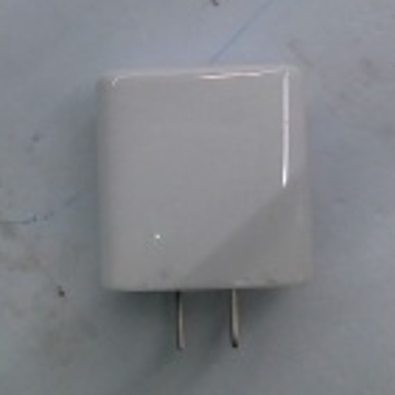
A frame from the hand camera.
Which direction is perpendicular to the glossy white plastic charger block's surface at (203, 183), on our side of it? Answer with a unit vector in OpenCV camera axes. x=0.02, y=-0.04, z=-1.00
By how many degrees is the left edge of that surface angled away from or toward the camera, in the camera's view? toward by 2 degrees
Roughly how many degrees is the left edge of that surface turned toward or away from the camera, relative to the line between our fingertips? away by 3 degrees
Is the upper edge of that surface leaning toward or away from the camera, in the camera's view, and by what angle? away by 4 degrees
